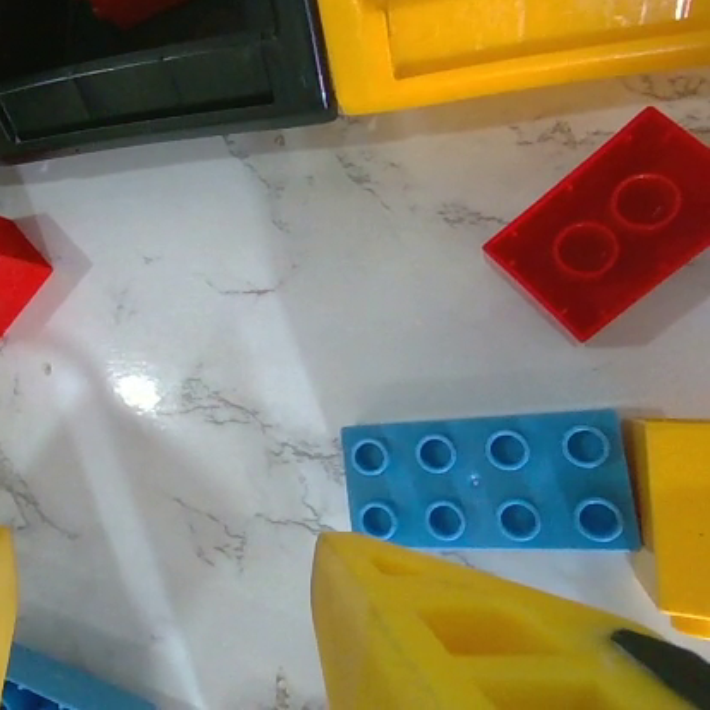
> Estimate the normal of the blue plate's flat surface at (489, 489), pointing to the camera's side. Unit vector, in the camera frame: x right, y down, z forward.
[-0.18, -0.07, -0.98]
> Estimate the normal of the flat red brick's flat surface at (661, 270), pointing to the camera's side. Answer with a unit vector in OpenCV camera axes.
[-0.20, -0.05, -0.98]
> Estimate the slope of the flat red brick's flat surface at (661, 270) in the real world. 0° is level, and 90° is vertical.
1°
